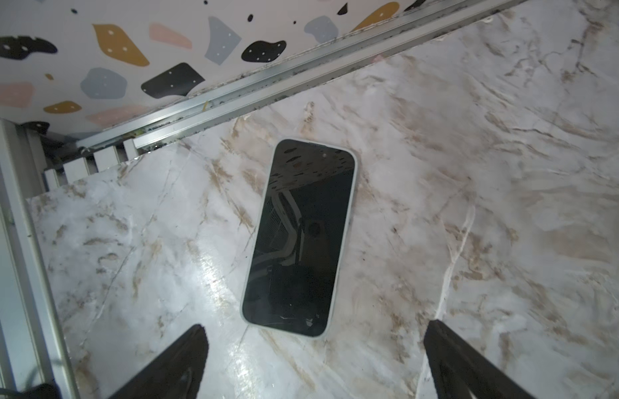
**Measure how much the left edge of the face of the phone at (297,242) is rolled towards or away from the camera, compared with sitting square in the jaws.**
0°.

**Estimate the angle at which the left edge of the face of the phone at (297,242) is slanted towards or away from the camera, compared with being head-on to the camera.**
4° away from the camera.

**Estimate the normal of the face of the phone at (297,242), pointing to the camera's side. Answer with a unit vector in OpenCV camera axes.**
(-0.01, -0.14, -0.99)

